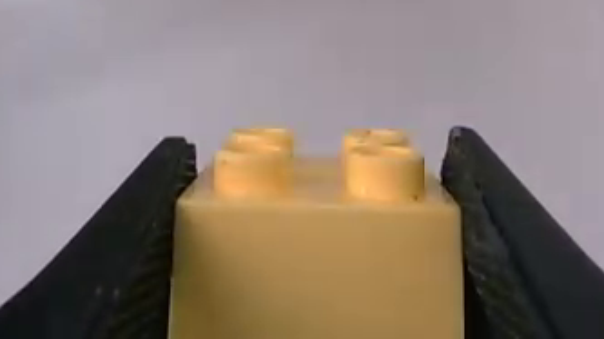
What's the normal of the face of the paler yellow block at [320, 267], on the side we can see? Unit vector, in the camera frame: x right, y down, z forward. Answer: [-0.01, 0.21, -0.98]
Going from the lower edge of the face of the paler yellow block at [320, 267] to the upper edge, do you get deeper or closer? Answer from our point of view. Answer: closer
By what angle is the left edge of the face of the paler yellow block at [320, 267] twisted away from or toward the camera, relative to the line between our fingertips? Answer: toward the camera by 1 degree
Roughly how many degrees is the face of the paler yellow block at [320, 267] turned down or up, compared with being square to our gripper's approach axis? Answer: up by 34 degrees
